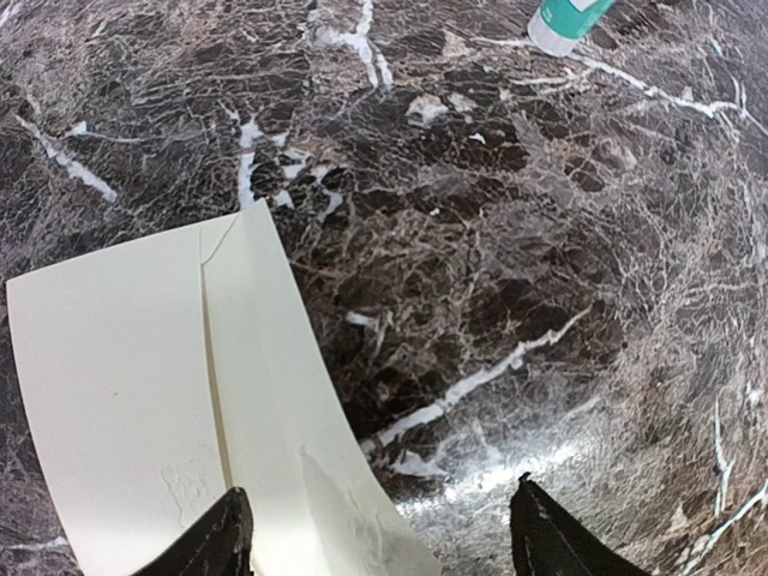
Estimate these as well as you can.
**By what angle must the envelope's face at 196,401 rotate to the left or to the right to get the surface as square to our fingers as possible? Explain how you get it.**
Normal (right, down, forward): (0.11, -0.09, -0.99)
Fingers: (-0.02, -0.40, 0.92)
Result: Turn it 7° left

